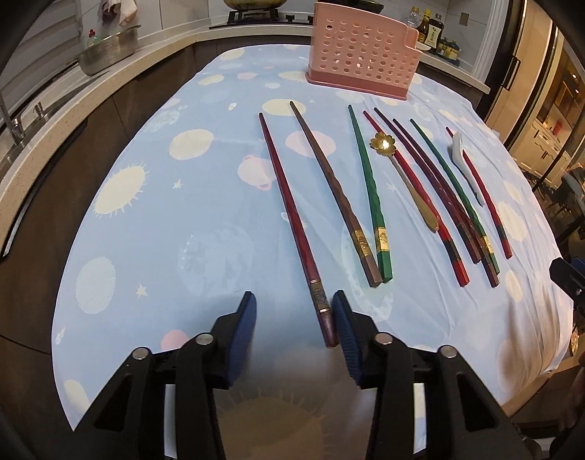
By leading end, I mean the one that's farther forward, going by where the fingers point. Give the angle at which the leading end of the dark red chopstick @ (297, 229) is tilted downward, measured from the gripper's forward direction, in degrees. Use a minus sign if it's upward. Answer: -45
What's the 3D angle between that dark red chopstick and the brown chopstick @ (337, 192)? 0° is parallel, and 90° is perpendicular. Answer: 2°
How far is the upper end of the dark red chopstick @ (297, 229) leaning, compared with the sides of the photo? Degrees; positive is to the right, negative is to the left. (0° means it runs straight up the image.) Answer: -18
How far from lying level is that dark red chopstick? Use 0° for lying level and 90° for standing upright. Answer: 0°
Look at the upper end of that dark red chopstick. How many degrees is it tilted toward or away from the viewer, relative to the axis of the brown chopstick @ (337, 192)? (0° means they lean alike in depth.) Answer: Toward by 1°
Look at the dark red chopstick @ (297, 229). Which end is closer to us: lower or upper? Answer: Lower
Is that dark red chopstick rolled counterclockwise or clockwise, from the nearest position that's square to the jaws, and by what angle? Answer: CCW by 20°
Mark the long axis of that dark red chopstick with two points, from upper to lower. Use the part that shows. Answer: (259, 113) and (334, 346)
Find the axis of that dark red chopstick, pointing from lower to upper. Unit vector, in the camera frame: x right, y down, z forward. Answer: [-0.25, -0.82, 0.51]
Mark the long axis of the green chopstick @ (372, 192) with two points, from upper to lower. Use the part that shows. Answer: (349, 105) and (386, 282)
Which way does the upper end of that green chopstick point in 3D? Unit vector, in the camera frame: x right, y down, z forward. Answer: [0.07, -0.83, 0.55]
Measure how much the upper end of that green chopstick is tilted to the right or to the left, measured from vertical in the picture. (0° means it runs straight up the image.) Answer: Left by 12°
